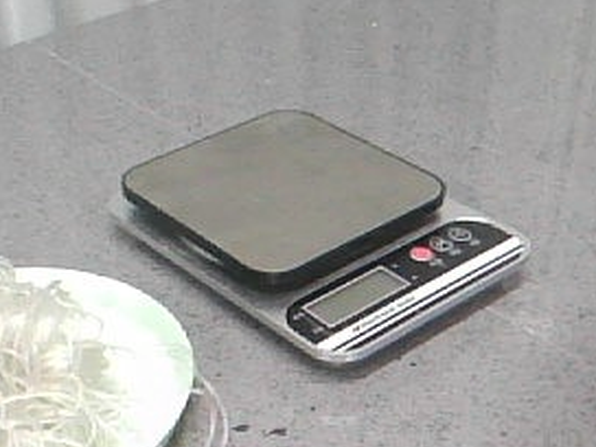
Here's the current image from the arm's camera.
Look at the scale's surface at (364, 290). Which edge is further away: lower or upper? the upper edge
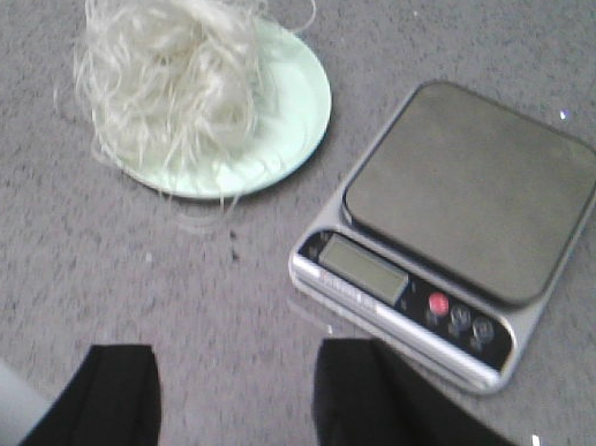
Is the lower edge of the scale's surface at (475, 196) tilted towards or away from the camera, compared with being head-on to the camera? towards the camera
